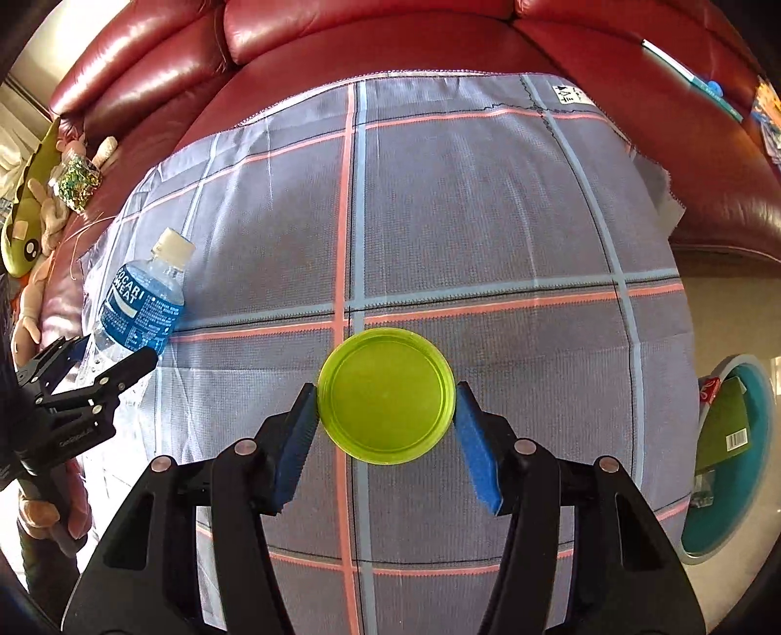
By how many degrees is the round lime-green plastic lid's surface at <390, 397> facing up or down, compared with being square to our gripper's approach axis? Up by 33°
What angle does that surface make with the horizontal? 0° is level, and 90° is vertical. 7°
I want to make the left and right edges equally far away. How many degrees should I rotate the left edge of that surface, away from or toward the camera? Turn it toward the camera by 4°
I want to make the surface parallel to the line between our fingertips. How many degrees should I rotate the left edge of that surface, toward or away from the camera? Turn it toward the camera by 5°
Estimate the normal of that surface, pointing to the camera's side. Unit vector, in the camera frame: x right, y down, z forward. [-0.08, -0.30, -0.95]
